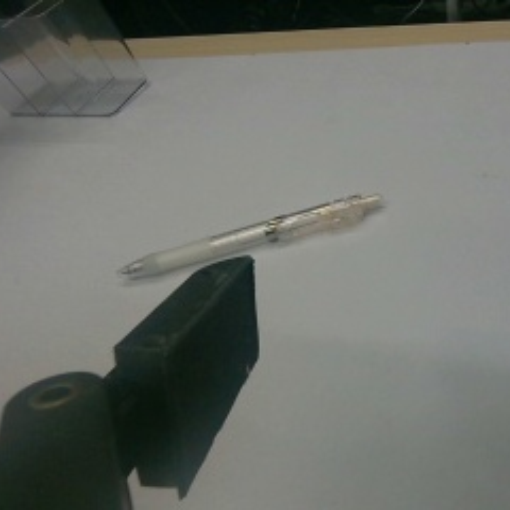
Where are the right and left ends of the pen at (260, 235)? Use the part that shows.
(382, 201) and (122, 273)
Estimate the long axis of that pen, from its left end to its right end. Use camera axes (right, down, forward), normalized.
(0.94, -0.27, -0.23)
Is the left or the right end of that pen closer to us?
right
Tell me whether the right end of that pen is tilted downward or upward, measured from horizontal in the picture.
up
